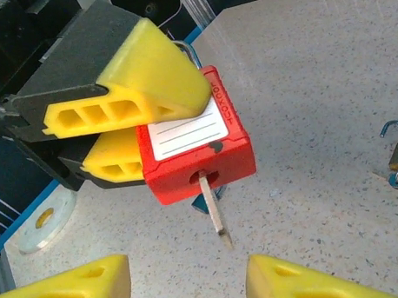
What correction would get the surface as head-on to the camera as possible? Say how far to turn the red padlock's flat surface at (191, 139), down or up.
Turn it 37 degrees down
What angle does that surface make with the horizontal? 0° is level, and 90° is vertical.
24 degrees
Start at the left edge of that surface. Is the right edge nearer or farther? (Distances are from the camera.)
Nearer
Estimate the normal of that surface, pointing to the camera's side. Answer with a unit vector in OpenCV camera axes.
(-0.24, -0.55, -0.80)
